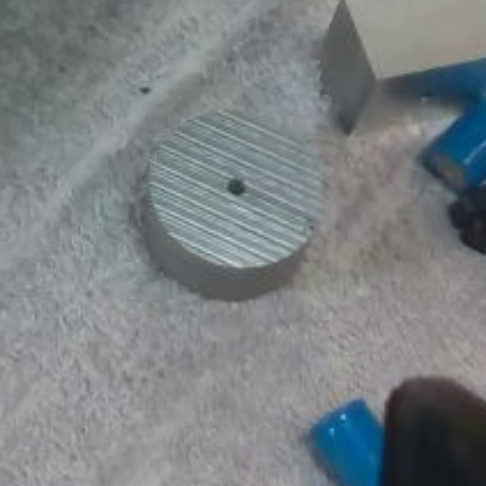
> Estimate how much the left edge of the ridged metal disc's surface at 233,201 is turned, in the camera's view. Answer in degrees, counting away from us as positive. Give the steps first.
Normal (right, down, forward): x=0.11, y=-0.34, z=-0.93
Result: -6
